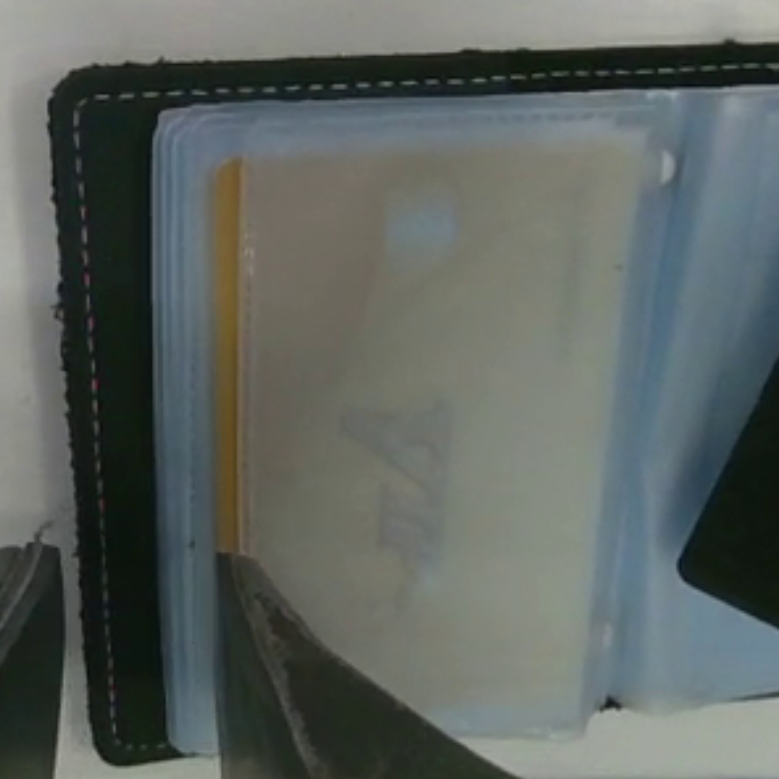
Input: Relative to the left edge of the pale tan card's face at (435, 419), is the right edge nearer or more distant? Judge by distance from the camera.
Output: more distant
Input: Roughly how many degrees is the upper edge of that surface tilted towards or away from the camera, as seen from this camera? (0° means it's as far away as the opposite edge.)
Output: 21 degrees towards
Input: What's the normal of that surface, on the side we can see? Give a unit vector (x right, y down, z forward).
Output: [0.26, 0.32, -0.91]
